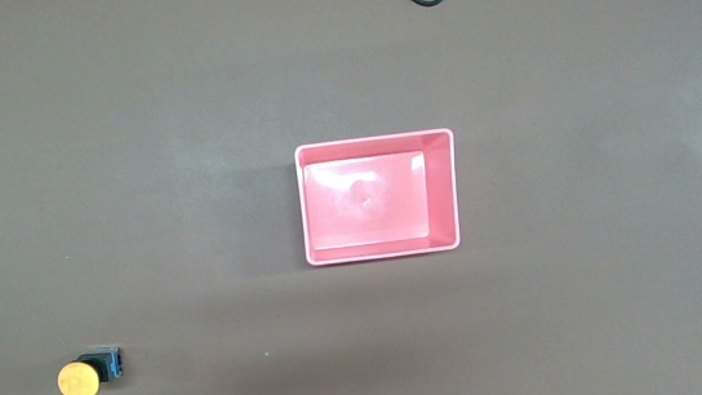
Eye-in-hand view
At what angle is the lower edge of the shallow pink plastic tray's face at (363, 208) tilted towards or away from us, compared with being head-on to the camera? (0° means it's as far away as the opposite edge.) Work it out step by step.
Normal (right, down, forward): (0.13, -0.04, -0.99)
Result: 1° towards us
